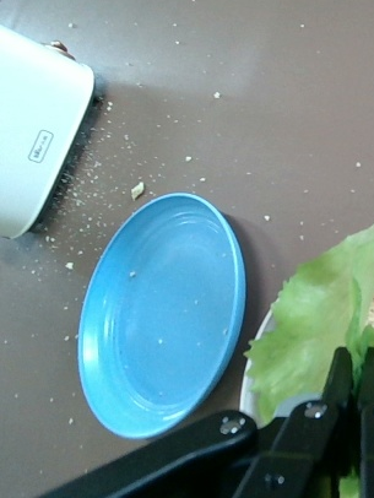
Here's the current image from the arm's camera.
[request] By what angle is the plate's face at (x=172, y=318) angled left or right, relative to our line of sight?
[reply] left by 53 degrees
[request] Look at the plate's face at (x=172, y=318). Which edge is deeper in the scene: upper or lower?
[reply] upper
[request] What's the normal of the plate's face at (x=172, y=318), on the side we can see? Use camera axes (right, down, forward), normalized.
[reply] (-0.77, -0.22, -0.59)
